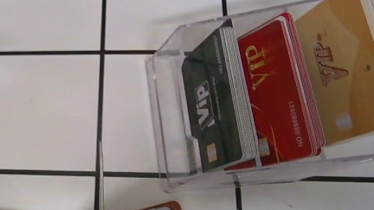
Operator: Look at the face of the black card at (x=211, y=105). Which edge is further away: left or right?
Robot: Left
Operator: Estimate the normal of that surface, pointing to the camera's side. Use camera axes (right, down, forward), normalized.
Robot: [-0.83, -0.07, -0.55]
